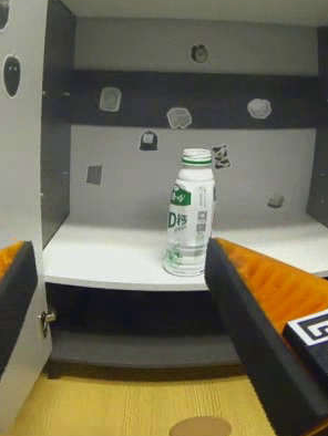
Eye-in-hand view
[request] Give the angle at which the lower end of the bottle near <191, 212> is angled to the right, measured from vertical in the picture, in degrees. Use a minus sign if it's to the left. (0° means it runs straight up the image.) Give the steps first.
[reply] Ends: lower <181, 275>; upper <199, 148>
Result: -8
